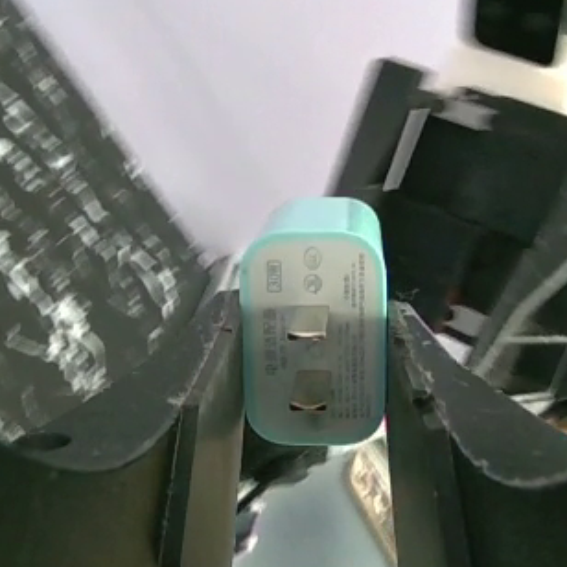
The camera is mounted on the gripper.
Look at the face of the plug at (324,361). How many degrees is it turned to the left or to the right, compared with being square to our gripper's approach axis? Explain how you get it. Normal (right, down, forward): x=-0.14, y=0.20, z=-0.97
Fingers: x=0.04, y=-0.81, z=0.58
Result: Left by 7°.
